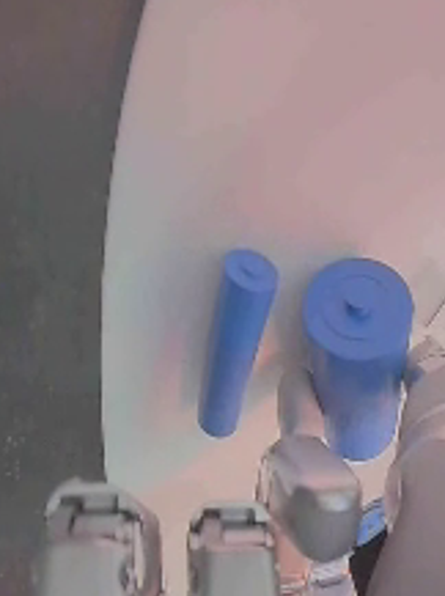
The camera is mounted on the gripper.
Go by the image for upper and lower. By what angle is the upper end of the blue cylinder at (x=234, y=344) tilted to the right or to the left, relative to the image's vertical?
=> right by 14°
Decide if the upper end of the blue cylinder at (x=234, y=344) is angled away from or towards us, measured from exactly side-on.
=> towards
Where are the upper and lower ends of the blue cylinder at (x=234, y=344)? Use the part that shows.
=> (x=258, y=253) and (x=213, y=436)
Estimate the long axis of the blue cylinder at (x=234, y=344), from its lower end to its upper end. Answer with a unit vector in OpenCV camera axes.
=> (0.21, -0.78, -0.59)
